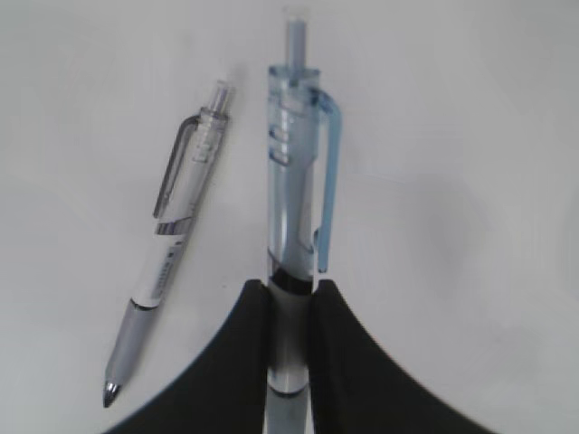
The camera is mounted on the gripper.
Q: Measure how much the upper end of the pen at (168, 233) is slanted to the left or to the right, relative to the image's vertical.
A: 19 degrees to the right
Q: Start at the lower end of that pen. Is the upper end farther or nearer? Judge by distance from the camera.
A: nearer
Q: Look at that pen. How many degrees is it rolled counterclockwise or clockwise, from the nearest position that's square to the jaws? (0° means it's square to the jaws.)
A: 21 degrees clockwise
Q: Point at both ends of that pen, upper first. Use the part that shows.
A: (219, 79) and (109, 408)
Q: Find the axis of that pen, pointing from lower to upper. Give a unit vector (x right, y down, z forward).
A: (0.36, -0.89, -0.27)
